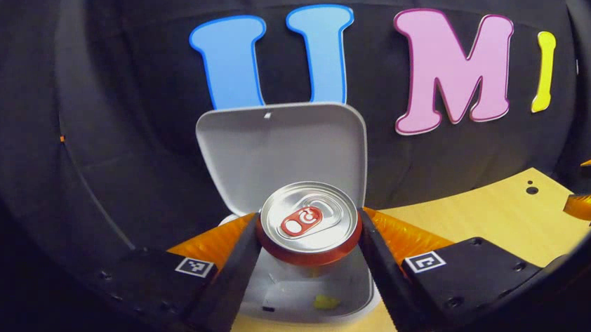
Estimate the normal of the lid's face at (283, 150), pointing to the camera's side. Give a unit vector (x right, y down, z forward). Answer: x=-0.13, y=0.62, z=-0.77
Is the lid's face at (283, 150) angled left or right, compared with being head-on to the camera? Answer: Left
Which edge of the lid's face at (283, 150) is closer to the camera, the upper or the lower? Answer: Upper
